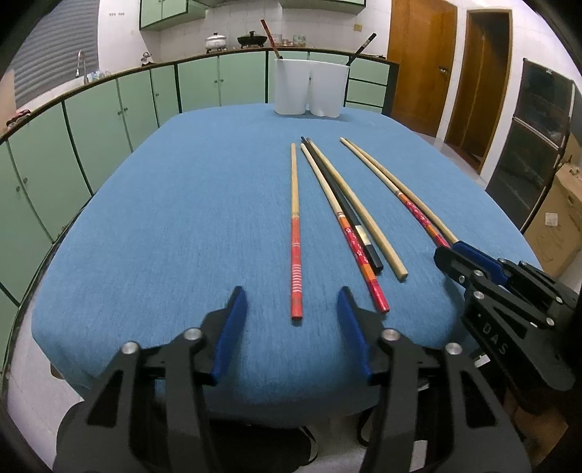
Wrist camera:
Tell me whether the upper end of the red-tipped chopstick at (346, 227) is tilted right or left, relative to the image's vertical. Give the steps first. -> Ends: upper (301, 144); lower (384, 313)
Result: left
